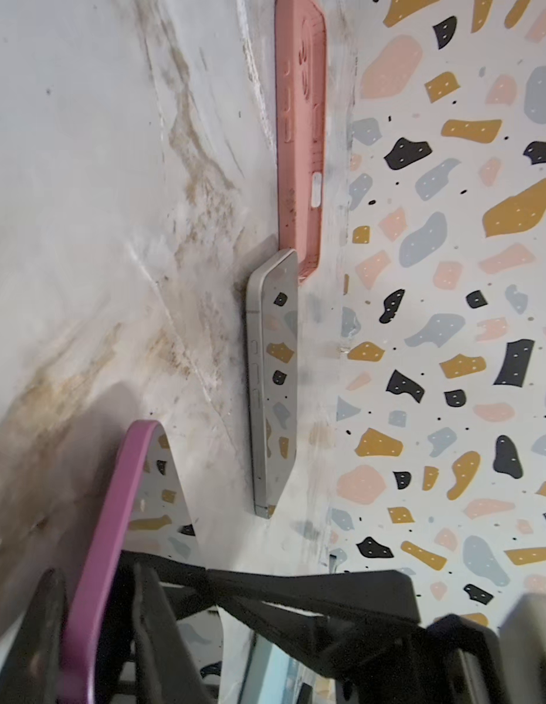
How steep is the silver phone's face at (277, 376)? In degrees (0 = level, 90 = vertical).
3 degrees.
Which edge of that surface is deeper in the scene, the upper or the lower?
The lower edge.
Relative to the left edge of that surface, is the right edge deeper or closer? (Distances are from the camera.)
Deeper.
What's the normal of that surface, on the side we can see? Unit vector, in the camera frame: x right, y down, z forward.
x=0.95, y=0.09, z=-0.30
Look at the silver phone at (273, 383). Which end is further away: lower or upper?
The lower end.
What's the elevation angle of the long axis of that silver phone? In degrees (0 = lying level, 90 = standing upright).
1 degree.
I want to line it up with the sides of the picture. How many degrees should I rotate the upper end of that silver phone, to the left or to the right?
0 degrees.
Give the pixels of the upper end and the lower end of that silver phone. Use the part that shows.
(274, 250) and (272, 518)
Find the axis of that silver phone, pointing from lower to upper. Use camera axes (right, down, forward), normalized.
x=0.00, y=-0.96, z=-0.30
